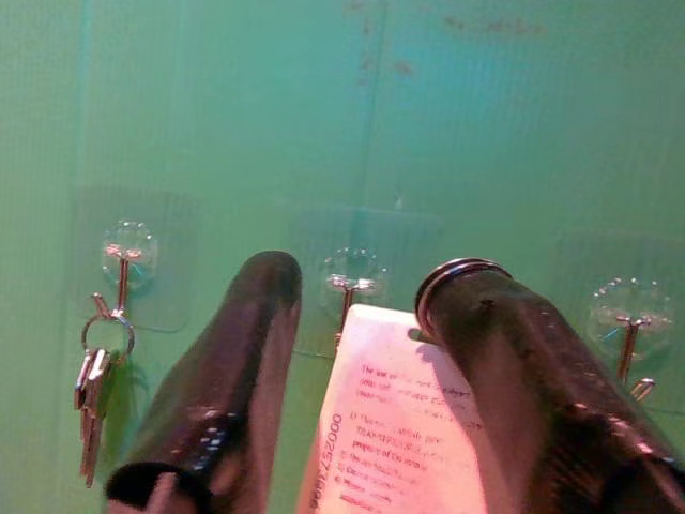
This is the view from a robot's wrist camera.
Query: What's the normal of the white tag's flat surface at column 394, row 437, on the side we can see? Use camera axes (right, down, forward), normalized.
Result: [-0.49, -0.51, -0.71]
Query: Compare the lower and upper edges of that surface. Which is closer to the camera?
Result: Lower.
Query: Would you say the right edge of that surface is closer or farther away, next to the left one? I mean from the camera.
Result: Closer.
